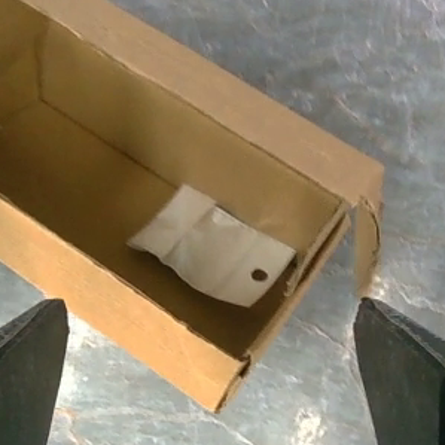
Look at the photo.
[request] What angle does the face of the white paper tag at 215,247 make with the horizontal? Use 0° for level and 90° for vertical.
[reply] 42 degrees
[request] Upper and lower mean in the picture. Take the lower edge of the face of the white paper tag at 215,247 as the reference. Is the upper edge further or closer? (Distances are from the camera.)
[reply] further
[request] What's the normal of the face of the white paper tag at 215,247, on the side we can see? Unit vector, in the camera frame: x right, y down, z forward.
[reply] x=0.20, y=-0.59, z=-0.78
